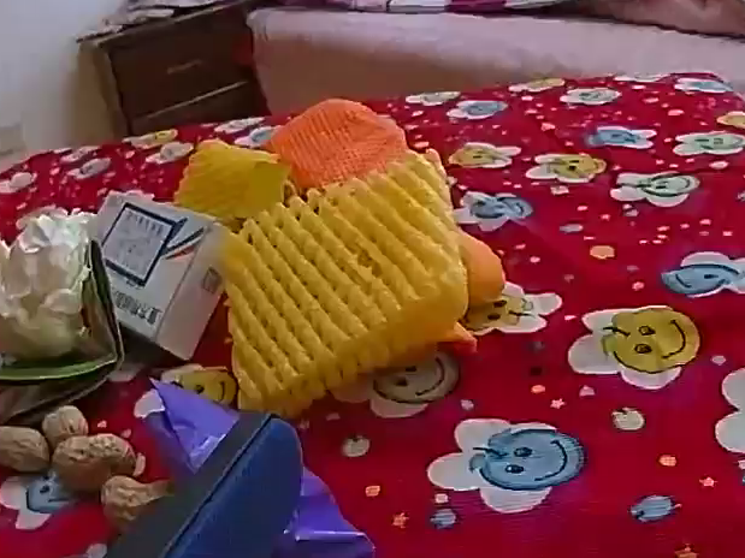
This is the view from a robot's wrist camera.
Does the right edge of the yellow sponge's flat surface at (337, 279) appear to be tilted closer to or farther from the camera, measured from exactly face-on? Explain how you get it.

Normal (right, down, forward): x=-0.47, y=-0.61, z=-0.63
Result: Closer to the camera

